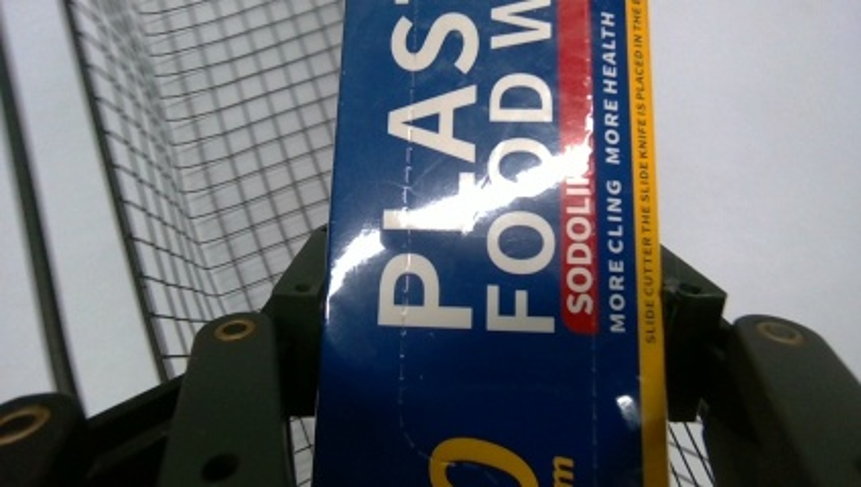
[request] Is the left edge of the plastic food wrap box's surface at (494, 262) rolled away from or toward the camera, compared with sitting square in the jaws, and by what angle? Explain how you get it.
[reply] Normal (right, down, forward): (-0.10, -0.15, -0.98)
Line between the fingertips: (1.00, 0.00, 0.00)
Result: Away from the camera by 6 degrees.
